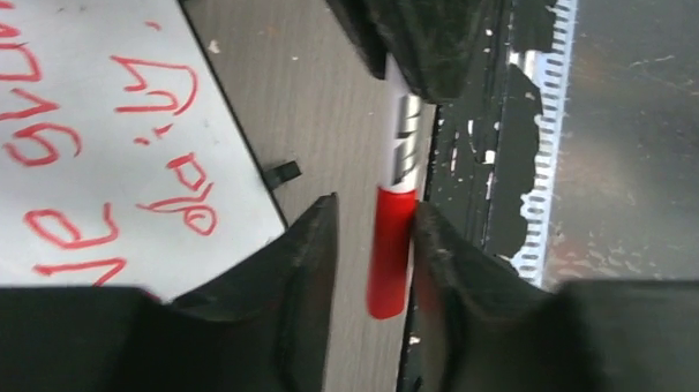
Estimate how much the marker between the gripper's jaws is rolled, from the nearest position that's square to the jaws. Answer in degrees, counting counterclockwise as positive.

-3

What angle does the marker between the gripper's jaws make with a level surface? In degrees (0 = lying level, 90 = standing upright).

25 degrees.

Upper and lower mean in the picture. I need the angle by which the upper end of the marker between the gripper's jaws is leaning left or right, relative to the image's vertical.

5 degrees right.

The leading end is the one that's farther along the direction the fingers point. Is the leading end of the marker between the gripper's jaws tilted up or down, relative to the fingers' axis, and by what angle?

66 degrees up.

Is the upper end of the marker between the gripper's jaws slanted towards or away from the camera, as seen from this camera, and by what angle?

32 degrees towards.

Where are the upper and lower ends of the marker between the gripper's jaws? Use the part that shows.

column 407, row 57 and column 386, row 319

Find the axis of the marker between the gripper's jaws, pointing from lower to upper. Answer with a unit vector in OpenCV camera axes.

x=0.03, y=-0.85, z=-0.52

